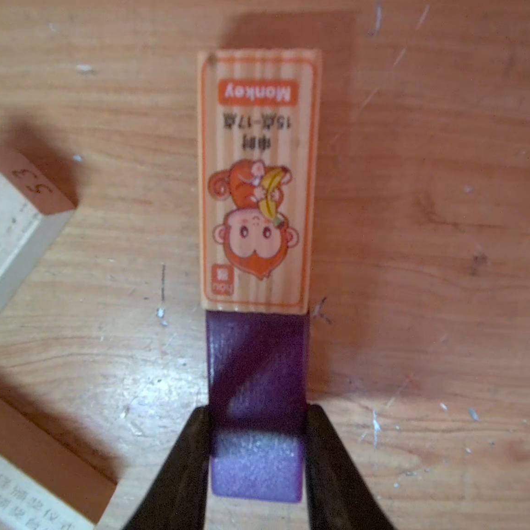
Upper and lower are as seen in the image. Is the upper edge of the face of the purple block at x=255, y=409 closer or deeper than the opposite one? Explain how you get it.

Normal (right, down, forward): [-0.05, 0.25, -0.97]
Result: closer

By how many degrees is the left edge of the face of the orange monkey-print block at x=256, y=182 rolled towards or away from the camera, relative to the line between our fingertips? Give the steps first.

Normal (right, down, forward): [-0.08, 0.26, -0.96]
Line between the fingertips: [1.00, 0.01, 0.02]
Result: 5° away

